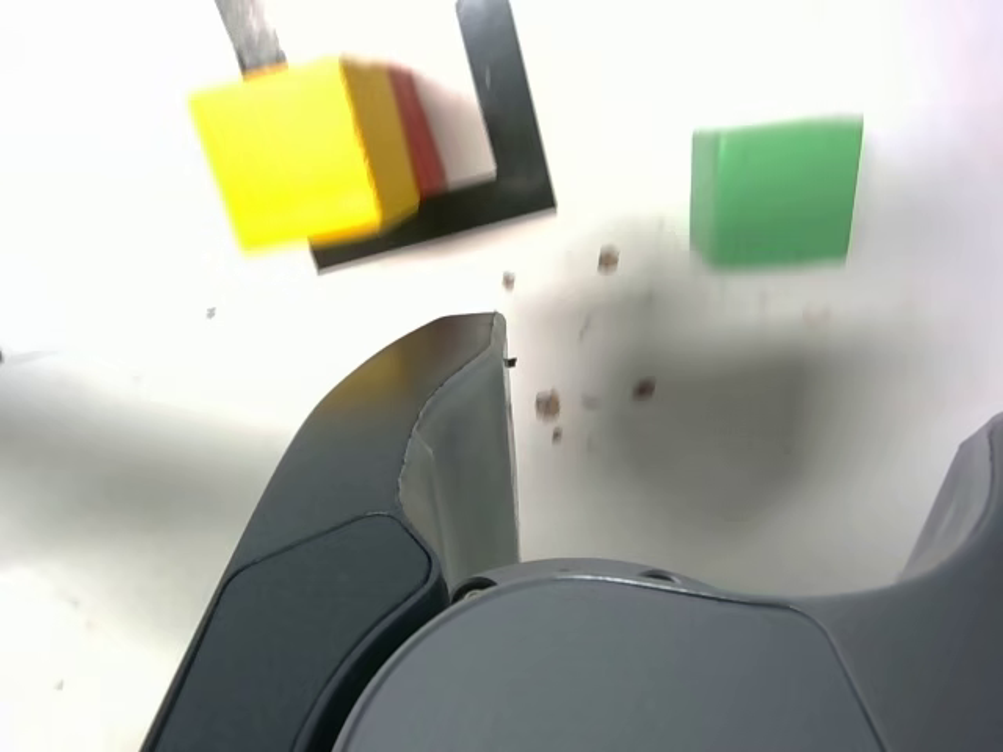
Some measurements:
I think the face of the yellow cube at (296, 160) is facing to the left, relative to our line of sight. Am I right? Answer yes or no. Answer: Yes.
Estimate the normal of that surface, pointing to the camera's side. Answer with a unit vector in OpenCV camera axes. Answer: [-0.09, 0.39, -0.92]
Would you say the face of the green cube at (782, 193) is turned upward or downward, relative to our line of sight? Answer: Down.
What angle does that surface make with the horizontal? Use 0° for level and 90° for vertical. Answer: 7 degrees.
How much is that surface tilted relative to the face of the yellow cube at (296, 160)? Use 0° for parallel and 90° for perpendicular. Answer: 8 degrees.
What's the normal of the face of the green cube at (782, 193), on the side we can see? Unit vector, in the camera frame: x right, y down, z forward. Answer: [-0.21, 0.43, -0.88]
